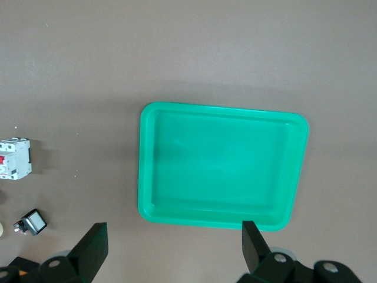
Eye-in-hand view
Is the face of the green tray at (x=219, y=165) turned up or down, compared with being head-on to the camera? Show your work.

Normal (right, down, forward): x=-0.02, y=0.24, z=-0.97
Result: down

